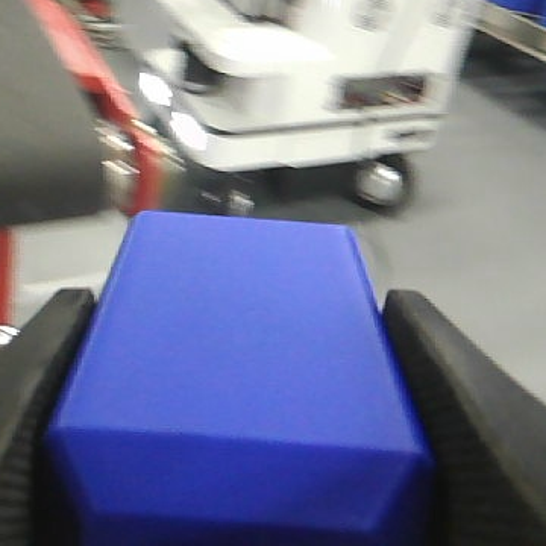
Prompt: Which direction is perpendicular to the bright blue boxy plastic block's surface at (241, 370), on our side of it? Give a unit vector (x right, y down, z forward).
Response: [0.10, -0.89, -0.44]

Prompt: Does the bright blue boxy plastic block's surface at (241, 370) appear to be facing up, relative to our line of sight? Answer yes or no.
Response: Yes

